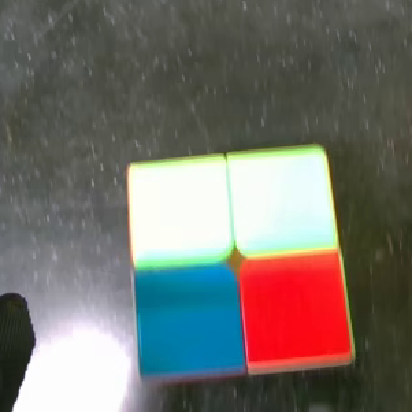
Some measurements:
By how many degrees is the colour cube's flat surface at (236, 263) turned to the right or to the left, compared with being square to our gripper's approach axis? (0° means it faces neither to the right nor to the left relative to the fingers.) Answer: Left by 1°
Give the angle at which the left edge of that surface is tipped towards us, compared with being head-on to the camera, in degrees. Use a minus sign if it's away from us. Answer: -2
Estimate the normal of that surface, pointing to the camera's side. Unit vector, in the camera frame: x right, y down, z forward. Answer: (-0.10, -0.14, -0.99)
